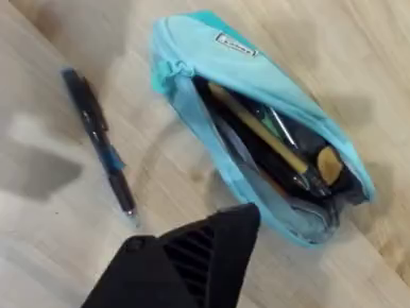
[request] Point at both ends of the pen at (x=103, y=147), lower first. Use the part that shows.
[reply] (x=133, y=218) and (x=71, y=68)
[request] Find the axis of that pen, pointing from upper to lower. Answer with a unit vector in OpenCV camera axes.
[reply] x=0.30, y=0.95, z=0.09
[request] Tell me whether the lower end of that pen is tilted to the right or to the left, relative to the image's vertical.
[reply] right
